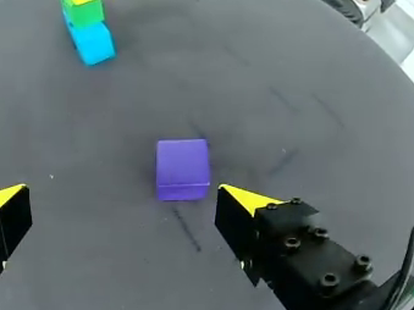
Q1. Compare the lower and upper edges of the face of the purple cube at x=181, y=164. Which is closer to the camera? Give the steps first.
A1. Normal (right, down, forward): x=0.14, y=-0.42, z=-0.90
Result: lower

